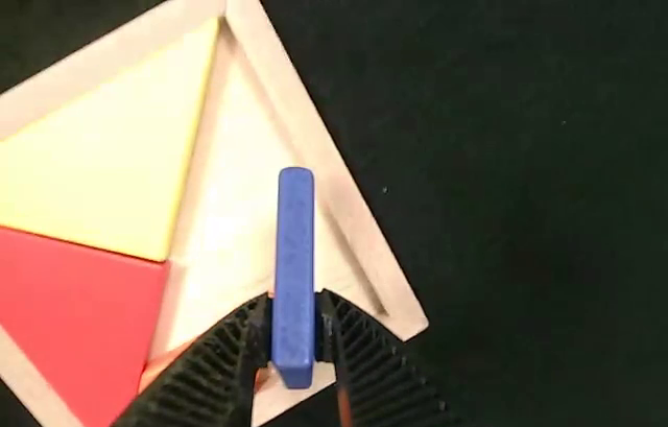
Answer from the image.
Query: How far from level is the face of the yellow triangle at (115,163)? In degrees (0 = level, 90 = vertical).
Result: 1°
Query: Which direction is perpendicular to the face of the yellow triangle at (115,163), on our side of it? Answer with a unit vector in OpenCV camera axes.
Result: (0.17, 0.17, -0.97)
